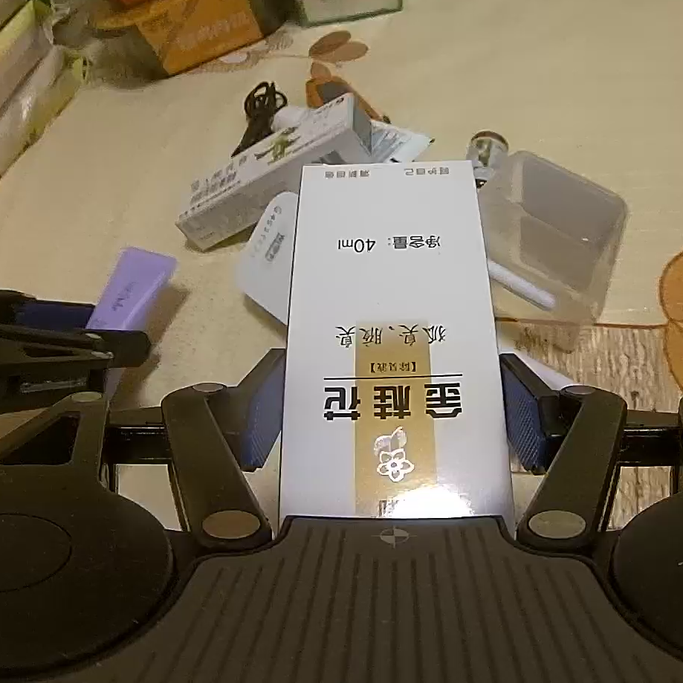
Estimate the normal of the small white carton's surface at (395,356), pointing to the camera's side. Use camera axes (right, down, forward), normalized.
x=-0.10, y=-0.42, z=-0.90
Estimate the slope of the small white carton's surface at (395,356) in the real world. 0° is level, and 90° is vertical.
10 deg
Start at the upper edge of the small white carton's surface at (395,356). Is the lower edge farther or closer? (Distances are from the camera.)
closer
